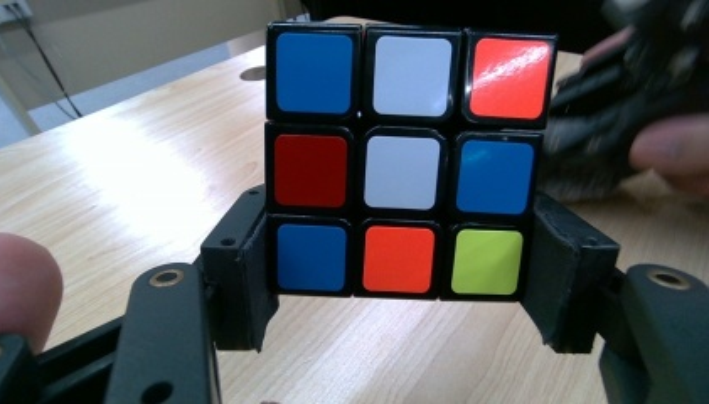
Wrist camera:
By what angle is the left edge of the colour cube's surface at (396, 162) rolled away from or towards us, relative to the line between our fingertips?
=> 2° away
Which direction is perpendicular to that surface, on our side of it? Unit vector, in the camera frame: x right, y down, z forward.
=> (-0.03, 0.19, -0.98)
